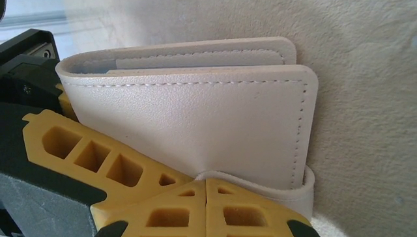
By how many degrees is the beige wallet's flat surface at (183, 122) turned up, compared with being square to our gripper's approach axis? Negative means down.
-4
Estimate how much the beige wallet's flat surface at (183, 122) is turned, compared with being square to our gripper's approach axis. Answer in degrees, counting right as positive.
-13
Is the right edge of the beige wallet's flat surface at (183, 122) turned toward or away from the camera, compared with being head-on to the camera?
Toward the camera.
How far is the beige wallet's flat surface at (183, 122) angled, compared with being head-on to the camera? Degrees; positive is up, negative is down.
-37
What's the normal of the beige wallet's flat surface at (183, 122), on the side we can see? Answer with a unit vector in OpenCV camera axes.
[-0.23, 0.56, -0.80]
